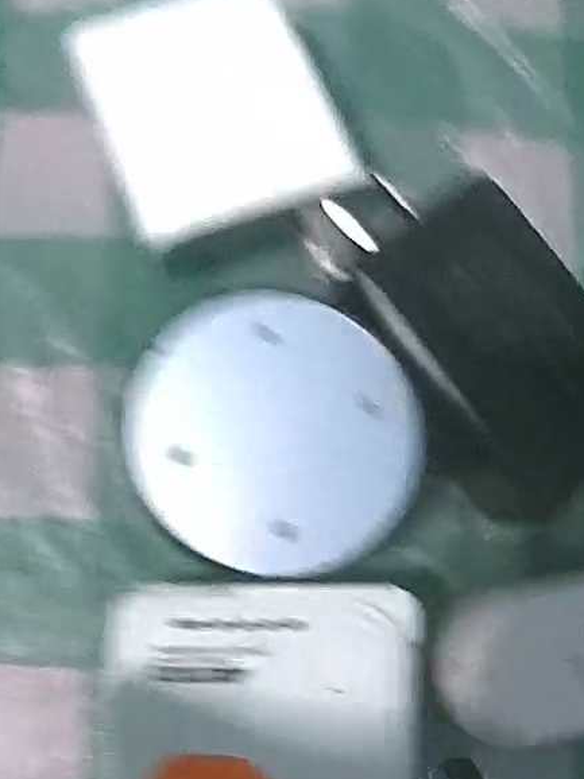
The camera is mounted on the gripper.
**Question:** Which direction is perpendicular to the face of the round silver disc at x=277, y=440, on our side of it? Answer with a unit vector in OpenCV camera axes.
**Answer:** (0.11, -0.21, -0.97)

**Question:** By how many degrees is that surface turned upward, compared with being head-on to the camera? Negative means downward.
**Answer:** 9

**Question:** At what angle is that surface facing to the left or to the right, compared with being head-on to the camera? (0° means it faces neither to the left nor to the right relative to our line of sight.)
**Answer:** right by 5 degrees

